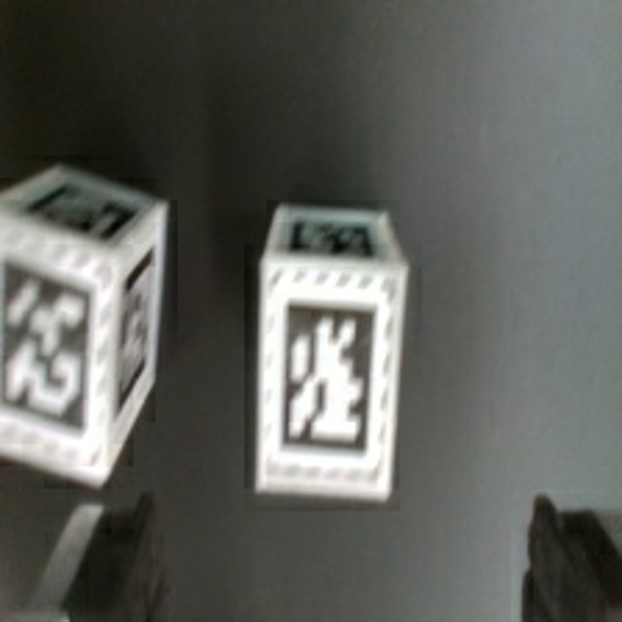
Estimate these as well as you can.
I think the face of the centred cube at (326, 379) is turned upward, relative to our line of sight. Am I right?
nope
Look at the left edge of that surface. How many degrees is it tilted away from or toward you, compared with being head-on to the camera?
2 deg toward
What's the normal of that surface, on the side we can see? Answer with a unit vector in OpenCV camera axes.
(0.00, 0.28, -0.96)
